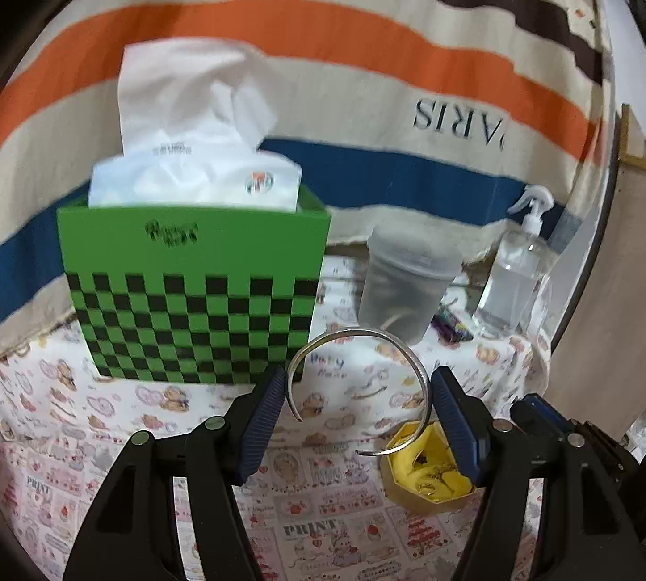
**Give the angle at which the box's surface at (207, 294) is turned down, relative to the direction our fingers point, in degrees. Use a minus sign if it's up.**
19

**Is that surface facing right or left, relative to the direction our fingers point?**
Right.

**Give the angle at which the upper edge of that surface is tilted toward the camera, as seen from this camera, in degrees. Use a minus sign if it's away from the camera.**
32

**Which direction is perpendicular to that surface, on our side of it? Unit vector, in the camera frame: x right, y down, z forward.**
[0.22, 0.51, -0.83]

